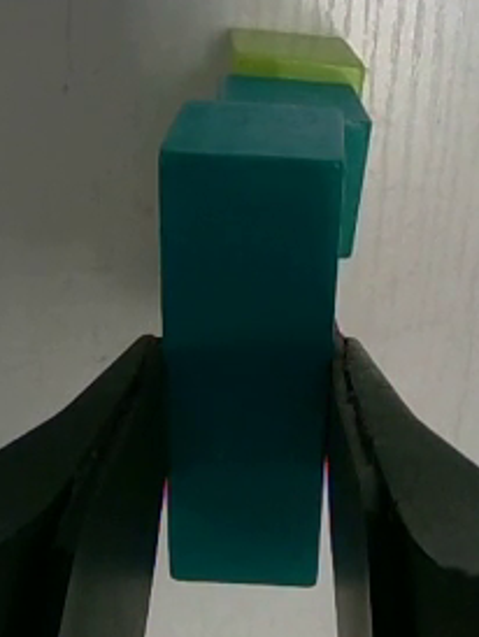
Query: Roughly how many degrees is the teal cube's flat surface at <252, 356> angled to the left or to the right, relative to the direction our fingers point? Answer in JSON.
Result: {"direction": "none", "degrees": 0}
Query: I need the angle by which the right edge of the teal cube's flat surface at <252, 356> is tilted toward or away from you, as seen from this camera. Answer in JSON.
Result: {"direction": "toward", "degrees": 2}
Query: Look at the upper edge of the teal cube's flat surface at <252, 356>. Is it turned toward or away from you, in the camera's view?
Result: Toward
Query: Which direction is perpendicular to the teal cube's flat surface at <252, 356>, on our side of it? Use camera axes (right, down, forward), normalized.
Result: x=-0.05, y=0.45, z=-0.89
